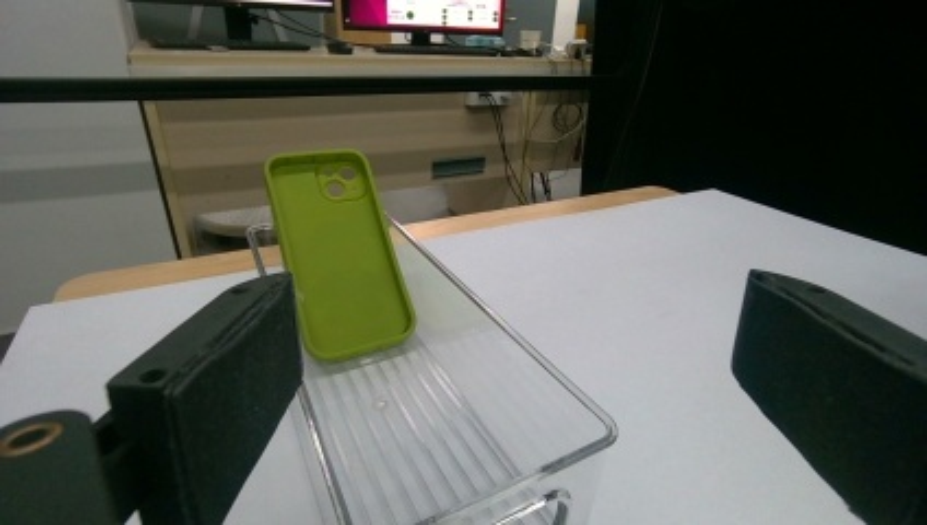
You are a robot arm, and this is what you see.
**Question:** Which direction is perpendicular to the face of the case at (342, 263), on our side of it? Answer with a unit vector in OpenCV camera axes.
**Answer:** x=0.32, y=-0.37, z=-0.87

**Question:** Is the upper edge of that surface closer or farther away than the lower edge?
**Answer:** Farther away

